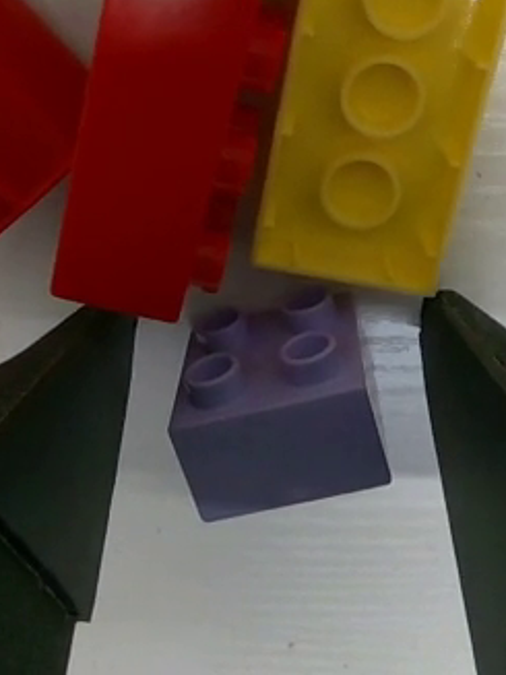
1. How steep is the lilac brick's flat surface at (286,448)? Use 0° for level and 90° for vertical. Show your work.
Normal (right, down, forward): [-0.08, 0.48, -0.87]
Up: [-0.03, 0.51, -0.86]
Result: 3°.
